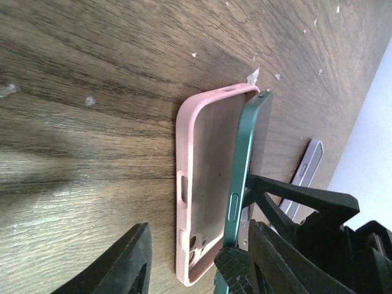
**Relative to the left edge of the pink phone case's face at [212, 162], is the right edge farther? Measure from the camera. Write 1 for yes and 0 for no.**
1

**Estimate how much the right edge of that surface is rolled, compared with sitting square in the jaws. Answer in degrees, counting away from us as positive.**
50

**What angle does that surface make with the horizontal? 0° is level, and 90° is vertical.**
4 deg.

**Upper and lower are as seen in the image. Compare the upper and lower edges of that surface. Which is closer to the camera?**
Upper.

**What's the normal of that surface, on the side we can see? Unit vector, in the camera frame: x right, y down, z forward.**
[0.76, 0.35, -0.55]

